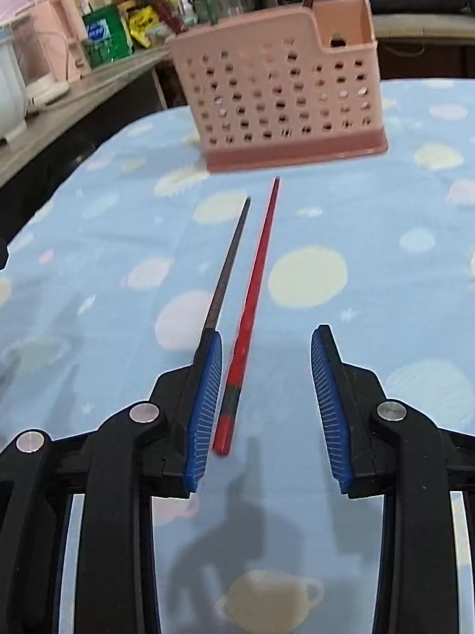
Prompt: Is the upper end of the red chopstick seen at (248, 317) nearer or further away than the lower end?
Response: Further away.

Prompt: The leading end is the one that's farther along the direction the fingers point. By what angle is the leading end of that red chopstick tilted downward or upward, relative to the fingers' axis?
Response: 27 deg upward.

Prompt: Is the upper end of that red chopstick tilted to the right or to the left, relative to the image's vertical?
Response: To the right.

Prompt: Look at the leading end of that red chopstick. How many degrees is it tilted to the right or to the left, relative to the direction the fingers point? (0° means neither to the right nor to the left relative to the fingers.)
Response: 9 deg to the right.

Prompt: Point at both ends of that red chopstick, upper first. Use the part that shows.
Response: (277, 177) and (219, 455)

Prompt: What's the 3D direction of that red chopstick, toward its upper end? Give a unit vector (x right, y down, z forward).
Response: (0.18, -0.79, 0.59)

